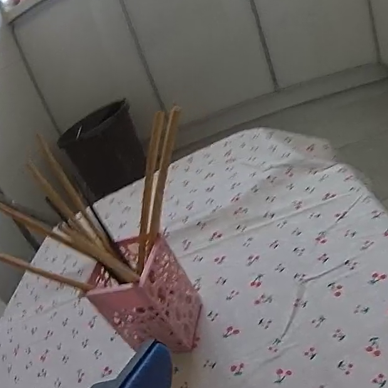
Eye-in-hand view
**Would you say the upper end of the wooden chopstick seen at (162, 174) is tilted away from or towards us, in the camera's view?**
Towards

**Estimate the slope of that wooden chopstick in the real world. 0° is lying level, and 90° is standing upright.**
53 degrees

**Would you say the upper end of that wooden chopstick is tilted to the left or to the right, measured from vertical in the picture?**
Right

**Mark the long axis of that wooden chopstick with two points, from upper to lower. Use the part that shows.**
(176, 106) and (152, 243)

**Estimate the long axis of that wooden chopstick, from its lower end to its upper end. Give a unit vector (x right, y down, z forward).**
(0.18, -0.94, -0.29)

